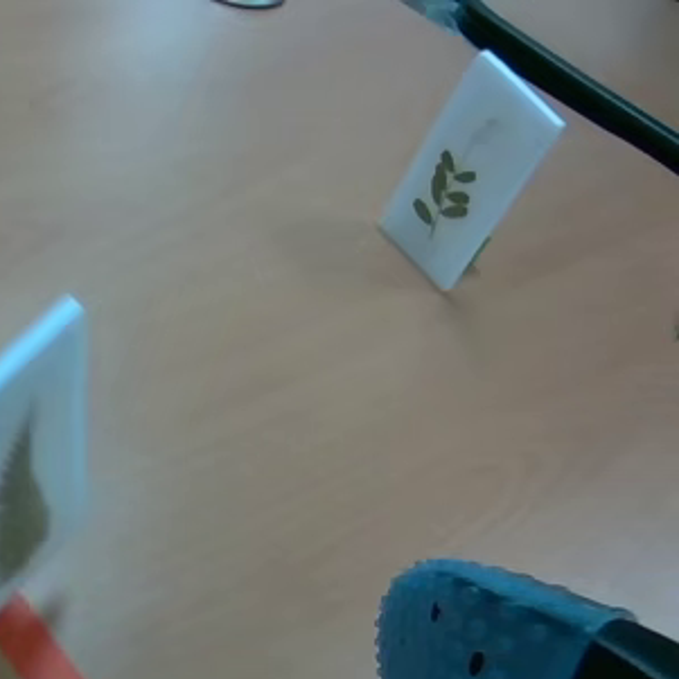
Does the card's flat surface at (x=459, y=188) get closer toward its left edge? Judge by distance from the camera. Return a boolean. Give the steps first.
Normal (right, down, forward): (-0.48, -0.22, -0.85)
Result: False
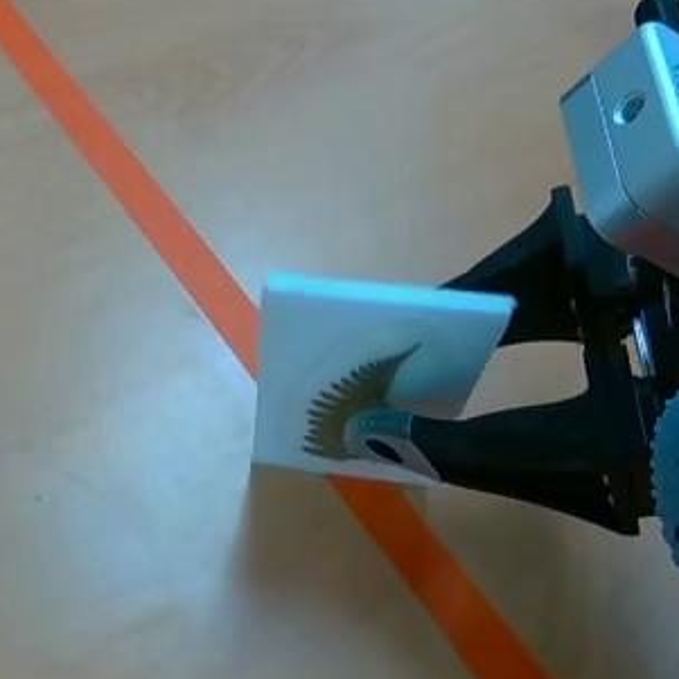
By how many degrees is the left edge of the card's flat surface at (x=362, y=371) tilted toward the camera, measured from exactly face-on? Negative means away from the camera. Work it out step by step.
Normal (right, down, forward): (-0.05, 0.79, -0.62)
Result: -3
